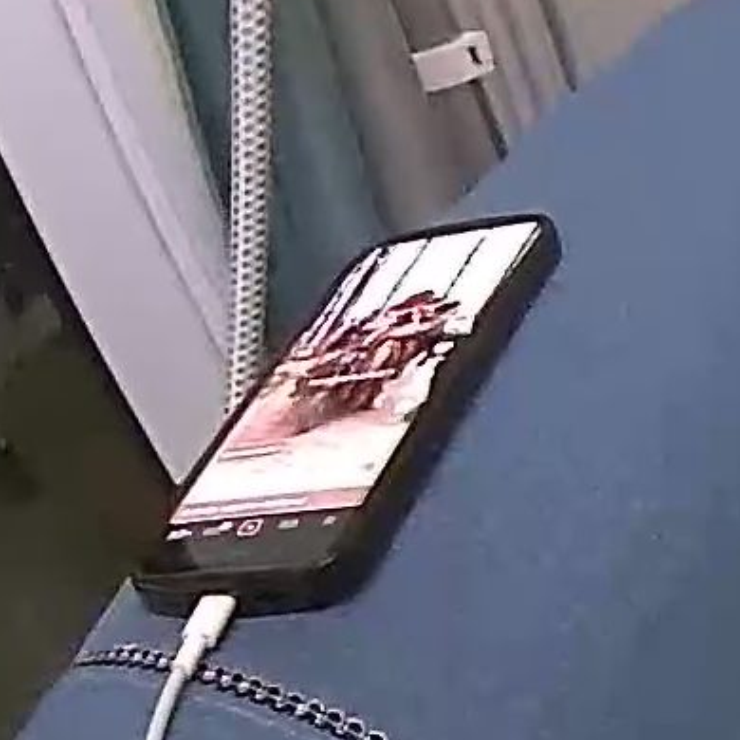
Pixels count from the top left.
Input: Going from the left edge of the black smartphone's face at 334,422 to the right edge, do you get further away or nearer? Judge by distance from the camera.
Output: Nearer.
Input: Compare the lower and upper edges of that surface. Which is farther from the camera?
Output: Upper.
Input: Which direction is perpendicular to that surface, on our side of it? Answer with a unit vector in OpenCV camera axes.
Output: (-0.38, -0.81, -0.45)
